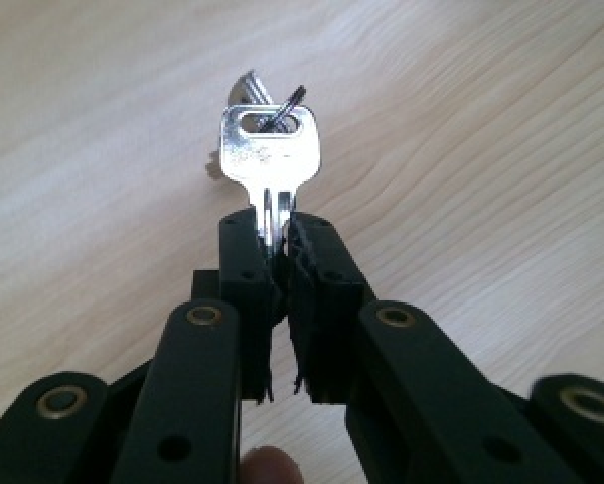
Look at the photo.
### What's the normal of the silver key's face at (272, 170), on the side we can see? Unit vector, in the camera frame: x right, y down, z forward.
[0.18, -0.05, -0.98]

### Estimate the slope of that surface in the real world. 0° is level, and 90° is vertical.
7°

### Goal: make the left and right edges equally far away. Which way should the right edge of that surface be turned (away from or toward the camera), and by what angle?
turn it toward the camera by 6°

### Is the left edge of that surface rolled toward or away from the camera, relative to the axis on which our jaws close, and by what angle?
toward by 1°

